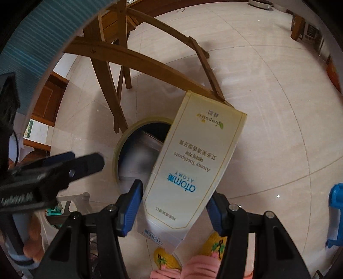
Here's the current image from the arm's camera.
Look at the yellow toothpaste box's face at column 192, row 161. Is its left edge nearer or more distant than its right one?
More distant.

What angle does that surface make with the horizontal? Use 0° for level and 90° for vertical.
7°.

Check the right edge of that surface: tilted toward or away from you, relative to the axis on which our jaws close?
Toward me.

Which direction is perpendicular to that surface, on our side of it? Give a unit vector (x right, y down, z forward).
[-0.33, -0.14, -0.93]

